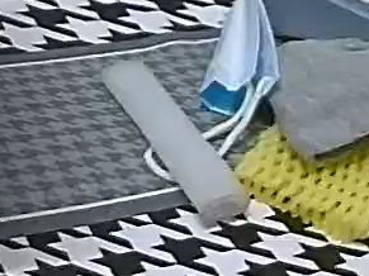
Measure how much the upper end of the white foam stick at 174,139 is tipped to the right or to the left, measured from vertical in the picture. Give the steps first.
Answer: Ends: upper 115,59; lower 234,217
Result: To the left by 37 deg
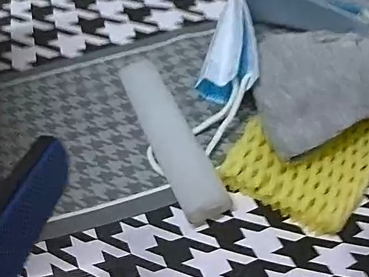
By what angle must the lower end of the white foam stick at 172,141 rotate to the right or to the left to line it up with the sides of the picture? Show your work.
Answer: Ends: lower 214,218; upper 133,62
Result: Turn it to the left by 27 deg
